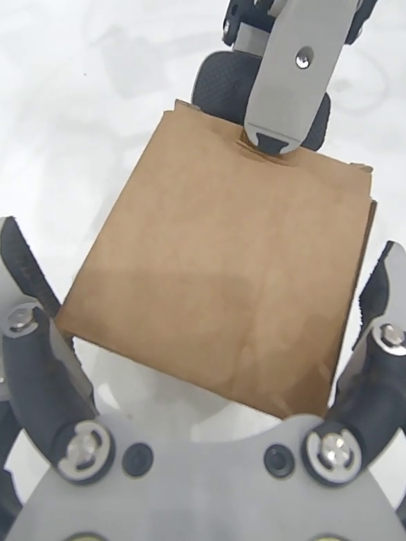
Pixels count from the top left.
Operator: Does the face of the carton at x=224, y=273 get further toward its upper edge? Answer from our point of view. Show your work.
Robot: Normal (right, down, forward): (0.13, -0.25, -0.96)
Result: yes
